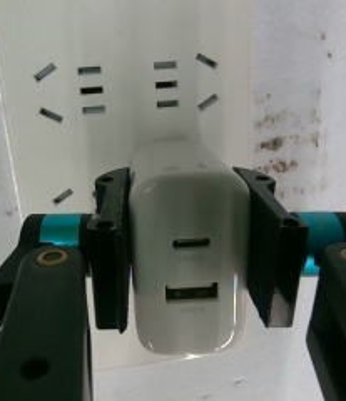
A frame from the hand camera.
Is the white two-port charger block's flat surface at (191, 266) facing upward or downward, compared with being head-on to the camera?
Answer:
Downward.
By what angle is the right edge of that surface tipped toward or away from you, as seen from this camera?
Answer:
Away from me by 10°.
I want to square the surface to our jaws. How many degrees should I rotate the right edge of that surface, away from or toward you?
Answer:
Turn it toward me by 2°.
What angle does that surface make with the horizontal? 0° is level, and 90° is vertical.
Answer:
5°.
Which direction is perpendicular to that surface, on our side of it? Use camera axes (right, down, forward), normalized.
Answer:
[0.12, 0.23, -0.97]
